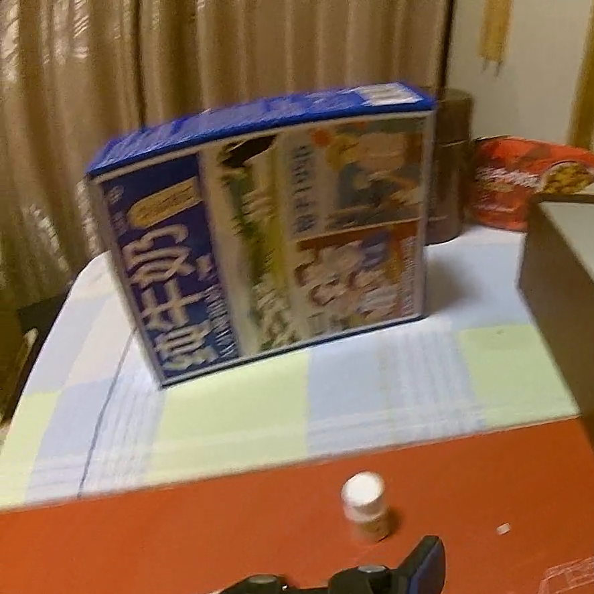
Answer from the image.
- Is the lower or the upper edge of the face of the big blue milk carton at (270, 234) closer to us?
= upper
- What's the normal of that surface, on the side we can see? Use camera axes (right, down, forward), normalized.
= x=0.16, y=0.53, z=-0.83
